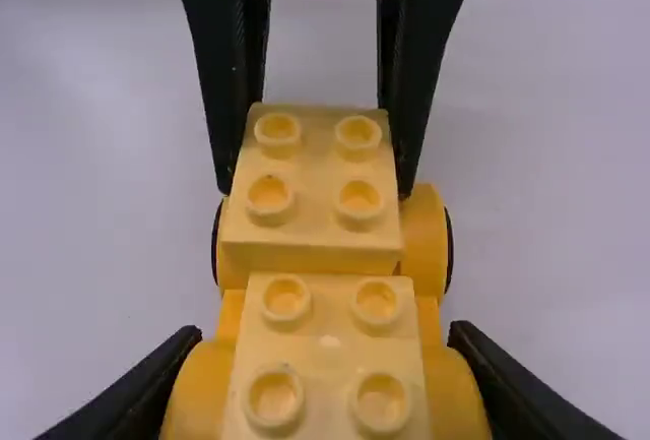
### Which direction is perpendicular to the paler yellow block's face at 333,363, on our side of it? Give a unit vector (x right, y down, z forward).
(-0.01, -0.61, -0.79)

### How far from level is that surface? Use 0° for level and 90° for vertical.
1°

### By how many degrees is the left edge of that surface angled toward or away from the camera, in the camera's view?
0°

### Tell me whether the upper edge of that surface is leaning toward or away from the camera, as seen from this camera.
away

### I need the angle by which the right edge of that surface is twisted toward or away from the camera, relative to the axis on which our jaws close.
0°

